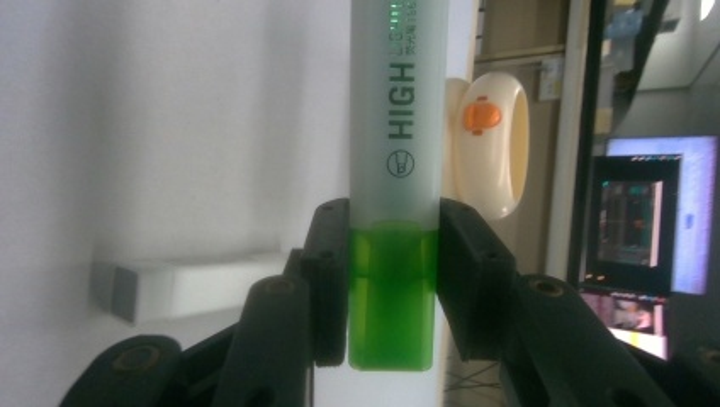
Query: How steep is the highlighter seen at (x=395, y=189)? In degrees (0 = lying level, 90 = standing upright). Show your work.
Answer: Ends: lower (x=387, y=371); upper (x=403, y=0)
Axis, upper to lower (right, down, forward): [-0.03, 0.99, 0.10]
Up: [0.85, 0.08, -0.53]
Result: 0°
